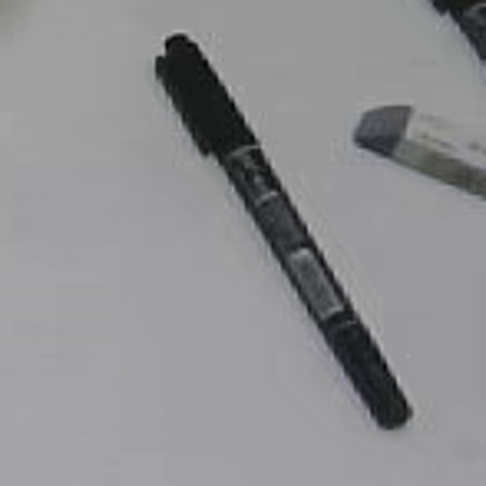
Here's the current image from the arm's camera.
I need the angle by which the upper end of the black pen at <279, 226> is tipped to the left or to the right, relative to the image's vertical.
32° to the left
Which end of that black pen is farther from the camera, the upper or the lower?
the upper end
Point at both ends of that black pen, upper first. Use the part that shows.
<165, 40> and <401, 424>
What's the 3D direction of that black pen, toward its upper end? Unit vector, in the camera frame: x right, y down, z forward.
x=-0.40, y=-0.77, z=0.50
